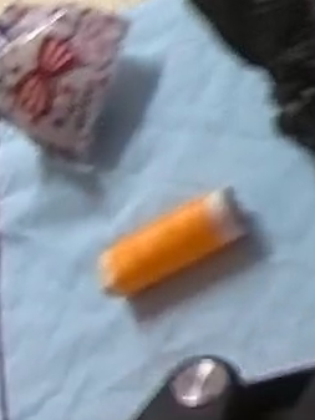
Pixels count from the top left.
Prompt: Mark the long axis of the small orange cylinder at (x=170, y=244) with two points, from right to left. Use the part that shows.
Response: (x=239, y=208) and (x=101, y=280)

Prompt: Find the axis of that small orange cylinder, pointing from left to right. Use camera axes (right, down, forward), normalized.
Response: [0.82, -0.42, -0.39]

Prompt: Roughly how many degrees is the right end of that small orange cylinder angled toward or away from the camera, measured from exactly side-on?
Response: 24 degrees toward

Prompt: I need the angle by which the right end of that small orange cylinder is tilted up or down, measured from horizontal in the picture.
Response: 28 degrees up

